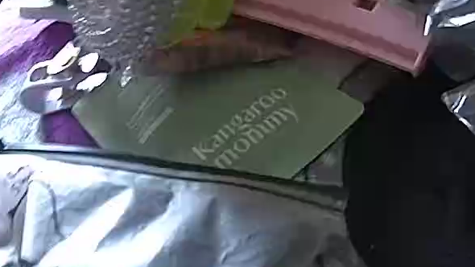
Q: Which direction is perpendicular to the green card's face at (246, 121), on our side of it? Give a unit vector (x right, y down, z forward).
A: [-0.26, -0.54, -0.80]
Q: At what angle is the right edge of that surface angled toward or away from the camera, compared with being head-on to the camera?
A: 17° toward
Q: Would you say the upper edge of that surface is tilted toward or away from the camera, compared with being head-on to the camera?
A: Away
